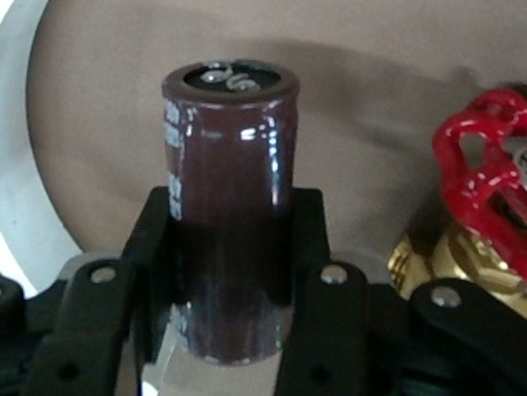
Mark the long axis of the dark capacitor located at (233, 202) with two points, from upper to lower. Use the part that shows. (237, 60) and (227, 363)
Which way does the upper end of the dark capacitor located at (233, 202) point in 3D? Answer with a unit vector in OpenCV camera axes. x=0.04, y=-0.90, z=-0.43
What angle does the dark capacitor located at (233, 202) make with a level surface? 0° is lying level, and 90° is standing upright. 8 degrees
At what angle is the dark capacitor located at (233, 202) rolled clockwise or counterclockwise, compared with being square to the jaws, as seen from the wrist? CW by 4 degrees
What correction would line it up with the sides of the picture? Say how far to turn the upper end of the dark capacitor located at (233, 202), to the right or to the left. turn it left by 2 degrees
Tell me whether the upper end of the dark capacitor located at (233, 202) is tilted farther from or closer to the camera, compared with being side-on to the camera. closer
